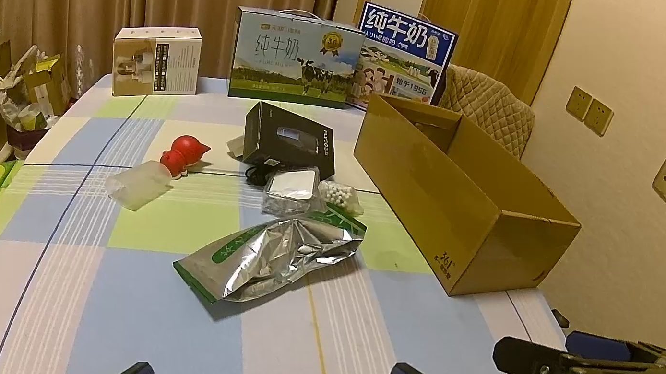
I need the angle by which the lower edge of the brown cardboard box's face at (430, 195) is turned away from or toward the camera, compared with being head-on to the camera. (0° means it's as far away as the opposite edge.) 4° toward
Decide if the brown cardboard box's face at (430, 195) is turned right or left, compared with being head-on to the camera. Left
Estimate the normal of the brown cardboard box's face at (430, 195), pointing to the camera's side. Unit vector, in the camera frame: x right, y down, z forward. (-0.91, -0.02, -0.41)
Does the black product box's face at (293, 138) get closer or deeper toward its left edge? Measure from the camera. Closer
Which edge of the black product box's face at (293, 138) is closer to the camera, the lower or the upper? Lower
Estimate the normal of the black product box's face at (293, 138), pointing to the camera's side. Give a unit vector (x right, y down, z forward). (0.66, -0.32, -0.68)
